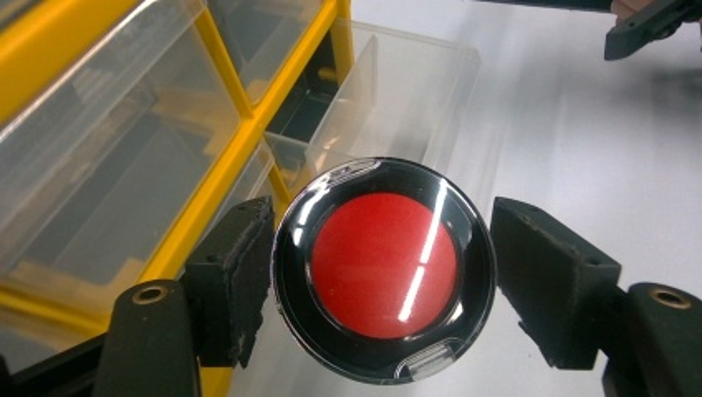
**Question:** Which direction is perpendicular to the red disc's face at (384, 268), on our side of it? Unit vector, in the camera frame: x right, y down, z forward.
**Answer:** (-0.02, -0.32, -0.95)

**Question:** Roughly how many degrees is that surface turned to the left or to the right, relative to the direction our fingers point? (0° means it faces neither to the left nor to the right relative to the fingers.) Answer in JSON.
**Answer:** {"direction": "left", "degrees": 1}

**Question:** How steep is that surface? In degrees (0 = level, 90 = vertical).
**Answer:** 12°

